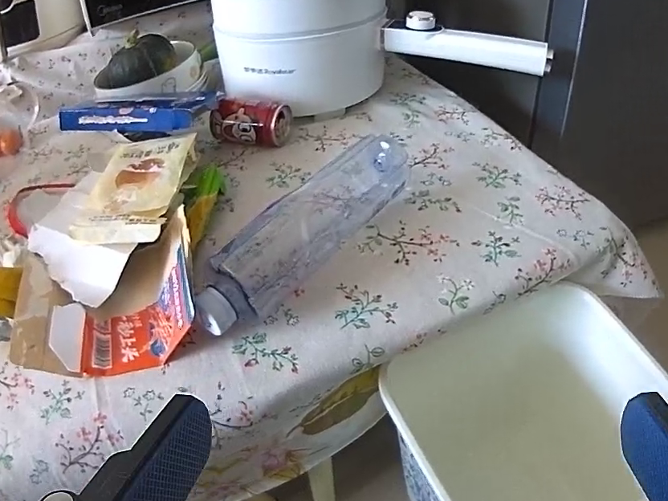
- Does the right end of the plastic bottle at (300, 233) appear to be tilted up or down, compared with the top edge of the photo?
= up
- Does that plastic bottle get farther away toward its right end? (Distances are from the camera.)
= yes
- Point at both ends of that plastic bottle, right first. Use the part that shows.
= (406, 149) and (198, 319)
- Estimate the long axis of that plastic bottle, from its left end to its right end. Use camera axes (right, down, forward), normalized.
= (0.51, -0.48, 0.72)
